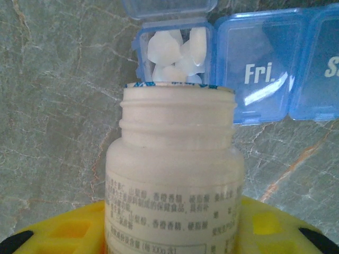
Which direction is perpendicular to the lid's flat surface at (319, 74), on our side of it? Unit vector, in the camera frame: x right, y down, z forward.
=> (-0.07, 0.51, -0.86)
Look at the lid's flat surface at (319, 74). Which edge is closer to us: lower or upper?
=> upper
